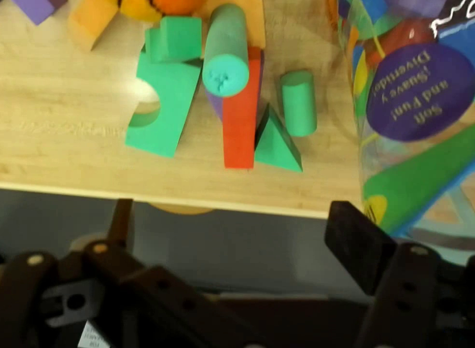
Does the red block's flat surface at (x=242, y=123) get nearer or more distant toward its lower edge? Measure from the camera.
more distant
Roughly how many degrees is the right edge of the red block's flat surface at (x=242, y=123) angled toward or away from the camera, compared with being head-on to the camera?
5° toward
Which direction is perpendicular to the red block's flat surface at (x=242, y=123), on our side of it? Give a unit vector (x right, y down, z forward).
x=-0.08, y=0.68, z=-0.73
